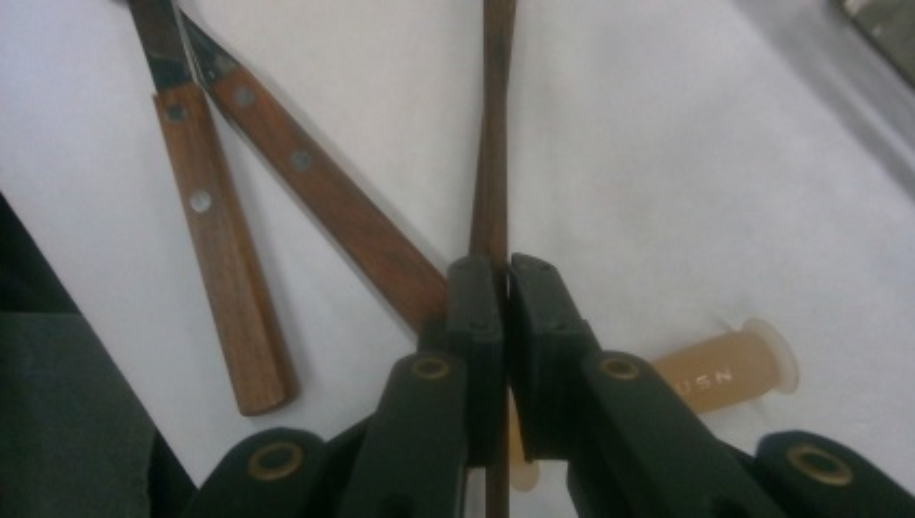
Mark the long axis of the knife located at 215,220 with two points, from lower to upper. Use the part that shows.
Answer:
272,408 and 149,0
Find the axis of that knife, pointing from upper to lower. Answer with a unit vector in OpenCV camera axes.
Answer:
[0.34, 0.93, -0.12]
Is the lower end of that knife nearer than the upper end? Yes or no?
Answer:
yes
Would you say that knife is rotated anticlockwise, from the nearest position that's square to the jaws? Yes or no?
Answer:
yes
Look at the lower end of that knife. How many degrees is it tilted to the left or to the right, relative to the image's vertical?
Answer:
right by 17°
